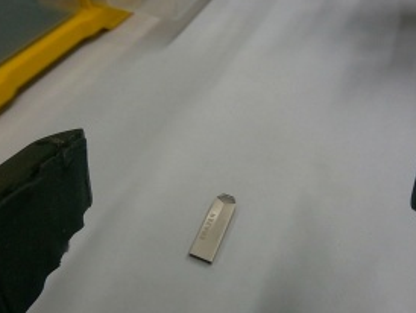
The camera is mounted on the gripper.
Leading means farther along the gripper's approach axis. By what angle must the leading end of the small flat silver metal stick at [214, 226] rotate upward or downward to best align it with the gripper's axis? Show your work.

Ends: upper [229, 195]; lower [198, 260]
Axis, lower to upper (right, down, forward): x=0.41, y=-0.69, z=0.59
Fingers: x=0.03, y=-0.37, z=0.93
Result: Turn it 27 deg downward

